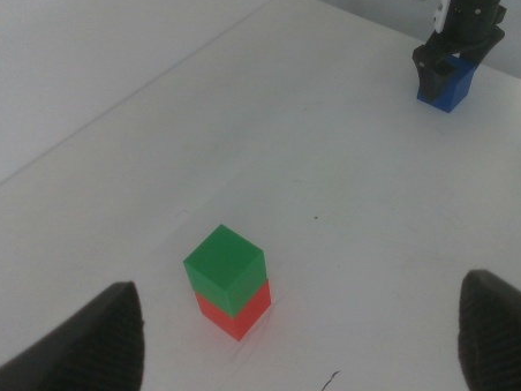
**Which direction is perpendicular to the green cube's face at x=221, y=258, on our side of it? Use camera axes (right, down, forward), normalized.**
(-0.10, -0.60, -0.80)

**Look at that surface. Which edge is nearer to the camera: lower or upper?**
the lower edge

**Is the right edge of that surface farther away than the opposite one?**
no

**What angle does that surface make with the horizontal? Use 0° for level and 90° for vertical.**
4 deg

